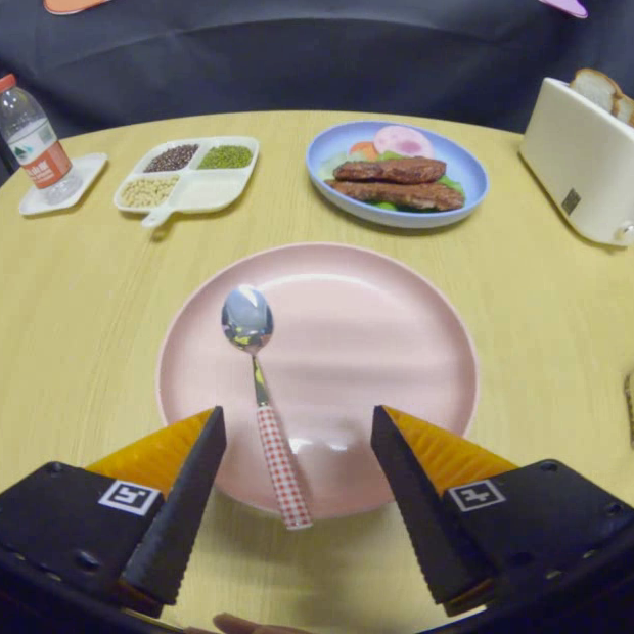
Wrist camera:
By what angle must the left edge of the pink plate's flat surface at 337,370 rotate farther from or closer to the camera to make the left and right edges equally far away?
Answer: Turn it farther from the camera by 4°.
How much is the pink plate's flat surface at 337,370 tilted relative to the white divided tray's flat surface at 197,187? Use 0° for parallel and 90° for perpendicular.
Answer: 2°.
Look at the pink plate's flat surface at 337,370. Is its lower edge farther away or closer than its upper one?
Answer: Closer.
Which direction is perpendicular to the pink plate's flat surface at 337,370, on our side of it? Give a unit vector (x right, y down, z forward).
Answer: (0.02, -0.48, -0.88)
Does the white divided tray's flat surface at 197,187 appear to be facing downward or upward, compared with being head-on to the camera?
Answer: Up.
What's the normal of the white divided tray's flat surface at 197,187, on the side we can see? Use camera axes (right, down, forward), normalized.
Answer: (0.04, -0.45, -0.89)
